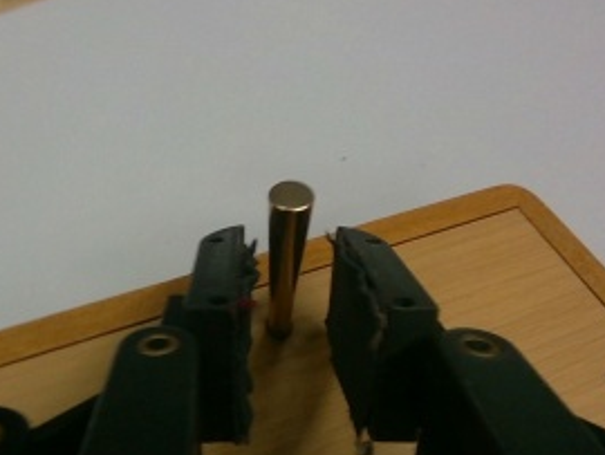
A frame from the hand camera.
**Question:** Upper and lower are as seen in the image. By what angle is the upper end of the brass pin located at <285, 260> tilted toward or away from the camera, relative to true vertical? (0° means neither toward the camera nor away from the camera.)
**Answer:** 8° away from the camera

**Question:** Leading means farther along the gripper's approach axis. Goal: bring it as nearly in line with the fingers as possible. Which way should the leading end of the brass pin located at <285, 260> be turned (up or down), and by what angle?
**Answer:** turn it 60° up

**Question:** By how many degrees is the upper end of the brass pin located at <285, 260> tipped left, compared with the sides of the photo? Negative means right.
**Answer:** -6

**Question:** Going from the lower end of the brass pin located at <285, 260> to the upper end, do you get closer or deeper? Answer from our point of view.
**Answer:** closer

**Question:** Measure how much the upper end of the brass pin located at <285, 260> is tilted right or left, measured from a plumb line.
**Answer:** 2° left

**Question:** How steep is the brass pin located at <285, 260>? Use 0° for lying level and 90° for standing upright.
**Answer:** 82°

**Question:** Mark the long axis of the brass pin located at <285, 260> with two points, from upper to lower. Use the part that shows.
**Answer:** <293, 182> and <277, 339>

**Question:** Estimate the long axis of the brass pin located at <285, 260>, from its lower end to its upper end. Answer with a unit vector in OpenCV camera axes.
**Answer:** [0.09, -0.72, -0.69]

